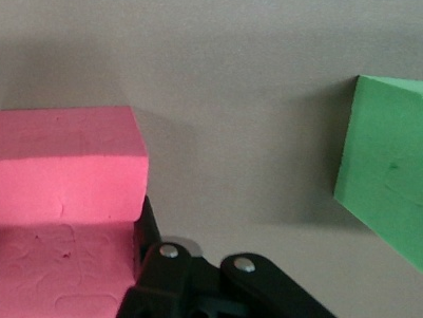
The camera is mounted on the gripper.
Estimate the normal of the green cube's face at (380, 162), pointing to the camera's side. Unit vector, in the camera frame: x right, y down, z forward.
(-0.96, -0.09, -0.28)
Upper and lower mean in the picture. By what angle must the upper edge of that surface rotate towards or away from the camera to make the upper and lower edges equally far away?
Turn it 6 degrees towards the camera.
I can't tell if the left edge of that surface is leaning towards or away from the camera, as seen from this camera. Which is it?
Away from the camera.
